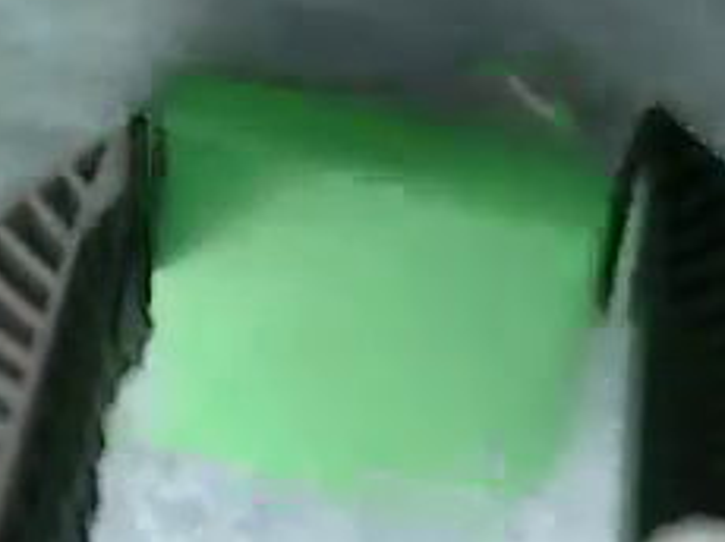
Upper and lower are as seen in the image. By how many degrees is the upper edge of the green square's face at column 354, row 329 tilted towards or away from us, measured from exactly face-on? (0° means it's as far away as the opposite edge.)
40 degrees towards

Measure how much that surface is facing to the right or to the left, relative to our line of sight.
7 degrees left

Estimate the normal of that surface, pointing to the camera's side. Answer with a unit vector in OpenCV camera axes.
[-0.09, 0.61, -0.79]

